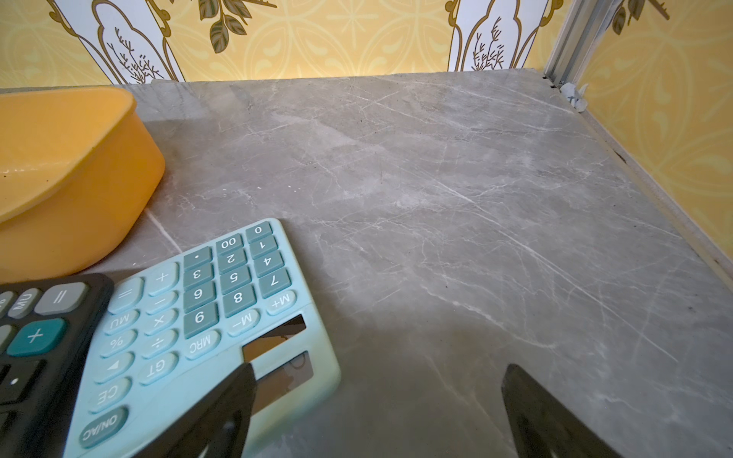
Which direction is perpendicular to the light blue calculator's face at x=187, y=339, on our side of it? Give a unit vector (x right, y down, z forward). x=-0.06, y=-0.69, z=-0.72
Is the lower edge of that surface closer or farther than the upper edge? Closer.
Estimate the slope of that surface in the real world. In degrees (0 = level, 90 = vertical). 4°.
